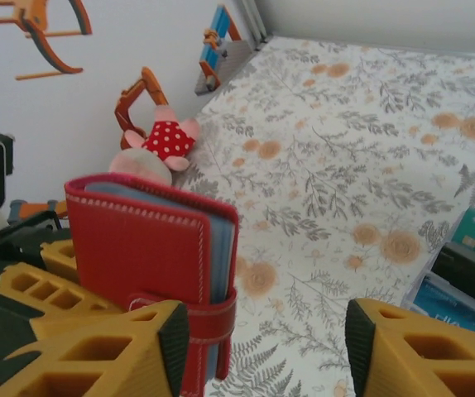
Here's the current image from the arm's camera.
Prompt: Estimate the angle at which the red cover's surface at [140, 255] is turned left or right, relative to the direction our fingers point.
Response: 15° left.

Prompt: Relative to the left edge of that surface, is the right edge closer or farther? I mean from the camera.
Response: Closer.

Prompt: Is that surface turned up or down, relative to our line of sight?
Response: Down.

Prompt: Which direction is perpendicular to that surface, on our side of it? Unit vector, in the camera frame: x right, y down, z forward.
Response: x=-0.34, y=0.40, z=-0.85

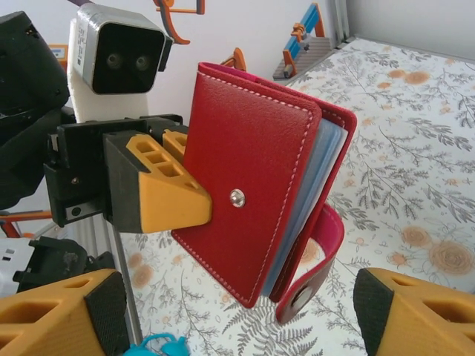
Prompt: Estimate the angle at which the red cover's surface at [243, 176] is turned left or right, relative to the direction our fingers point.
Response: 41° left.

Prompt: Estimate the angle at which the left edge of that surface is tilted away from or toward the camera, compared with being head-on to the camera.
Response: 41° away from the camera.

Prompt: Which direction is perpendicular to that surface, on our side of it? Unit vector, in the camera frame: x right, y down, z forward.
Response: x=-0.66, y=0.20, z=-0.72

